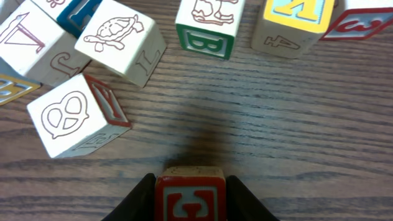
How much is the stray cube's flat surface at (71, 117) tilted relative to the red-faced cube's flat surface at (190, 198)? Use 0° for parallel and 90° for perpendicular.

8 deg

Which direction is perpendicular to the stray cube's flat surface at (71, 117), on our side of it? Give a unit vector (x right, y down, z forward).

x=-0.06, y=-0.13, z=-0.99

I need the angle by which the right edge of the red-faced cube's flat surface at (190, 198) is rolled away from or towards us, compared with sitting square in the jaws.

0 deg

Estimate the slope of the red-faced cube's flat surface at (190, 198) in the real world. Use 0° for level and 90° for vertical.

8 deg

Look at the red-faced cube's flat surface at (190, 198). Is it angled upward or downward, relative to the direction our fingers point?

Up

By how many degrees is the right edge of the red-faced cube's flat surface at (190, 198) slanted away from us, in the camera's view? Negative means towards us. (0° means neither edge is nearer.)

-3

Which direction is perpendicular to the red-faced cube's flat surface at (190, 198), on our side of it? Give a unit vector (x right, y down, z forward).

x=-0.01, y=0.00, z=-1.00

